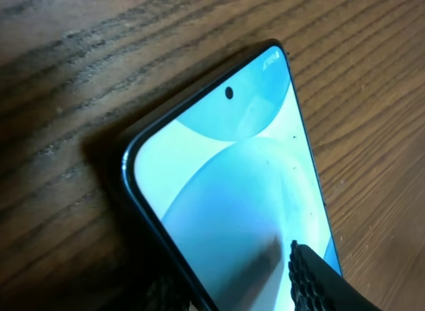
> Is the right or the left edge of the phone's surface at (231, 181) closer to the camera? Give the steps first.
Normal (right, down, forward): (0.58, 0.09, -0.81)
Result: Left
